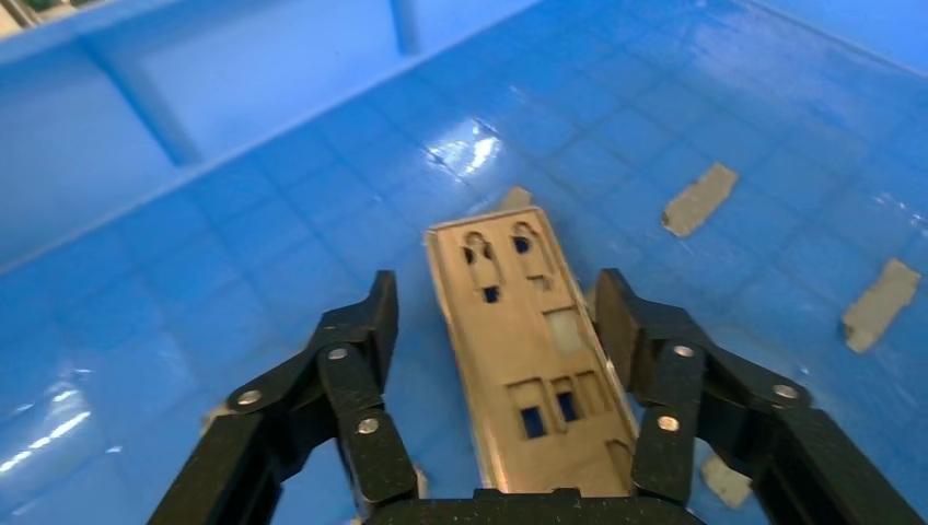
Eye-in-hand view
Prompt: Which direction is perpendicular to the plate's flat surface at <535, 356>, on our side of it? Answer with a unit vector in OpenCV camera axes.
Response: x=-0.02, y=-0.55, z=-0.83

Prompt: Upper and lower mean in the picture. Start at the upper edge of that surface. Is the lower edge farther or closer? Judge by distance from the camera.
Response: closer

